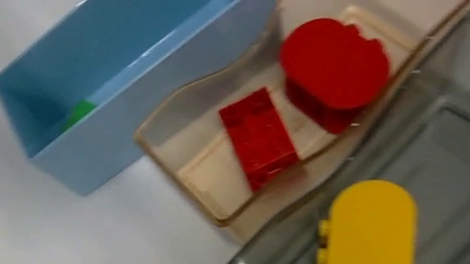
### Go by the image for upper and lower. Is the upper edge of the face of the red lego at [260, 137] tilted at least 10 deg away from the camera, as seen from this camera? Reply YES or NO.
YES

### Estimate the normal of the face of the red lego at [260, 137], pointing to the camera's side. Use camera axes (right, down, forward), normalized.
[-0.16, -0.46, -0.87]

